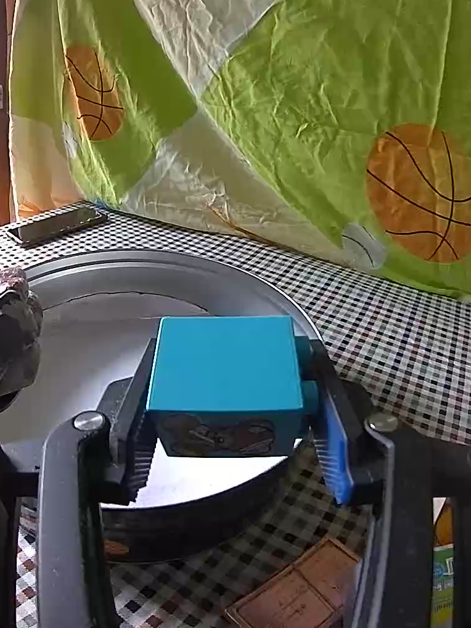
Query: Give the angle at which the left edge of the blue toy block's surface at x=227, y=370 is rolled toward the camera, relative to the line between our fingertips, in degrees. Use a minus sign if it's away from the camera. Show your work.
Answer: Normal (right, down, forward): x=-0.02, y=-0.67, z=-0.75
Line between the fingertips: x=1.00, y=0.00, z=0.01
Result: -2
